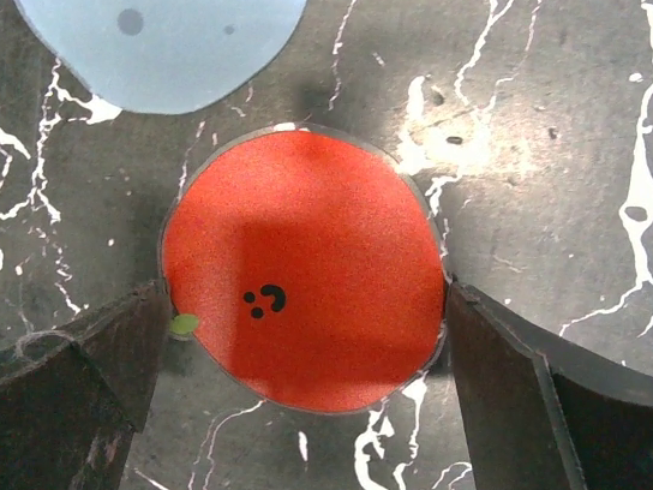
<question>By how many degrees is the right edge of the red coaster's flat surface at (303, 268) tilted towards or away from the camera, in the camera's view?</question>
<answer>towards the camera by 5°</answer>
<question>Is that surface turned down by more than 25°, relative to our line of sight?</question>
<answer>no</answer>
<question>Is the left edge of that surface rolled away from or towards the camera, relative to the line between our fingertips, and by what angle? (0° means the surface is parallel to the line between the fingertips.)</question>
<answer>away from the camera by 3°</answer>
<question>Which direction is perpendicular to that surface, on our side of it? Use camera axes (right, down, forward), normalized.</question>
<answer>(-0.05, 0.24, -0.97)</answer>
